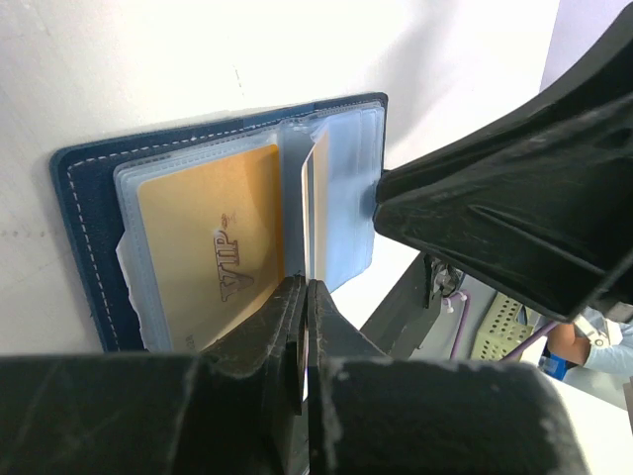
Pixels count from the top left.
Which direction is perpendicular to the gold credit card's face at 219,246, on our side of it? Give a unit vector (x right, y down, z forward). [0.76, 0.31, -0.58]
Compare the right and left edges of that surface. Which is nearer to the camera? left
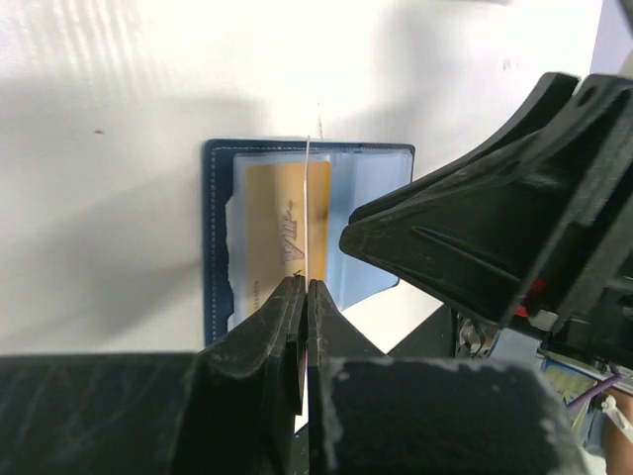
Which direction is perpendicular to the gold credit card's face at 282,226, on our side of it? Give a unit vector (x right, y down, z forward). [0.68, 0.22, -0.70]
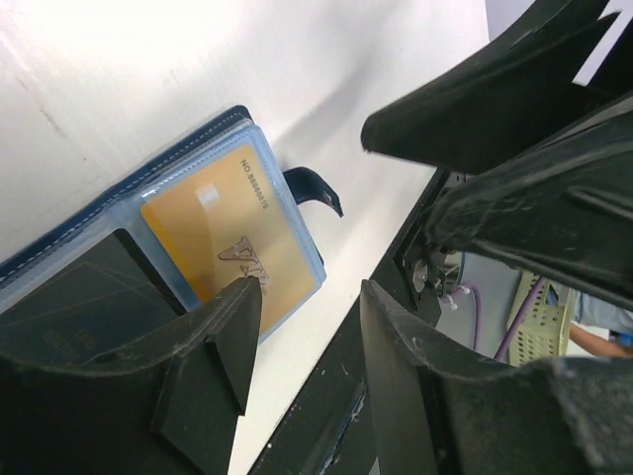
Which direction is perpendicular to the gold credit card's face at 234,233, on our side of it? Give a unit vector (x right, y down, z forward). [0.72, 0.12, -0.69]
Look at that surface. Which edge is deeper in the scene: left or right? right
